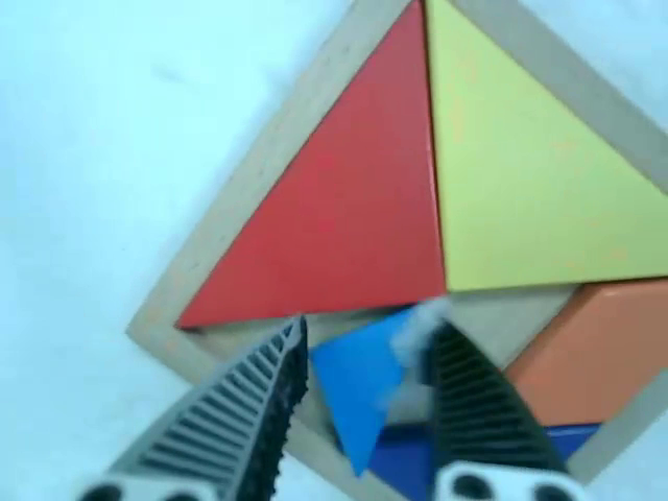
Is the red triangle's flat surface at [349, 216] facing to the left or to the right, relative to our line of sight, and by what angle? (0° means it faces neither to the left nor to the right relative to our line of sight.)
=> Left by 2°.
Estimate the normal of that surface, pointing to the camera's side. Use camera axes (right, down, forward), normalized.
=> [-0.07, 0.19, -0.98]
